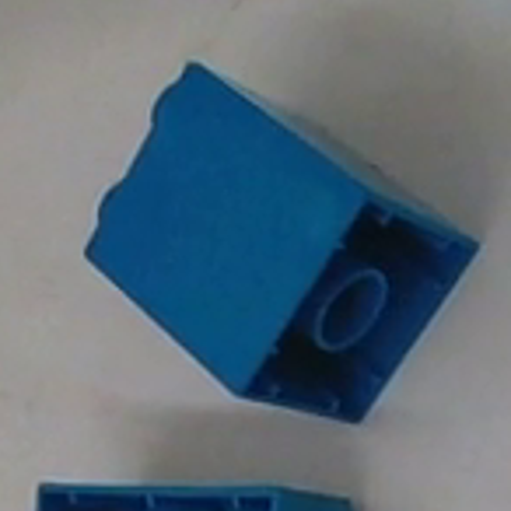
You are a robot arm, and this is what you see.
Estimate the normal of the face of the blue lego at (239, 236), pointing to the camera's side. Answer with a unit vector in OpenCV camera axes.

x=-0.58, y=-0.22, z=-0.79

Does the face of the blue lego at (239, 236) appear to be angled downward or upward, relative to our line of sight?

Up

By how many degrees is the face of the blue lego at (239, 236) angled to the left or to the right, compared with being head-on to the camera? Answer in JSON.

{"direction": "left", "degrees": 37}

